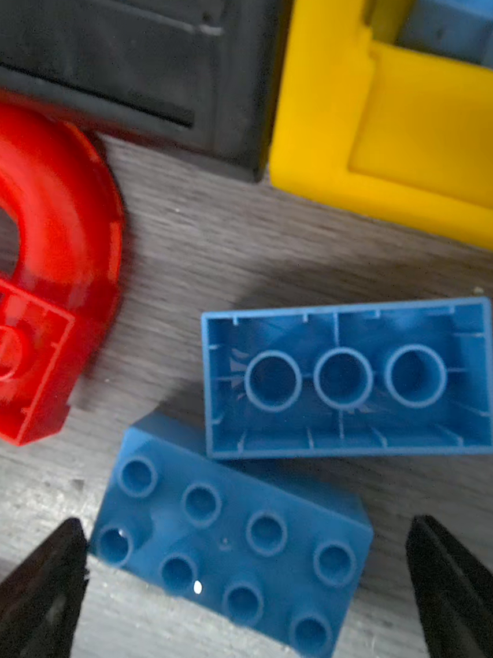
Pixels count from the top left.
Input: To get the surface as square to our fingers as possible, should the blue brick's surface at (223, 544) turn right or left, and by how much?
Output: turn it right by 4 deg
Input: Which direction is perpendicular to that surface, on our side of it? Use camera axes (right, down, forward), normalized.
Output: [-0.07, -0.05, -1.00]
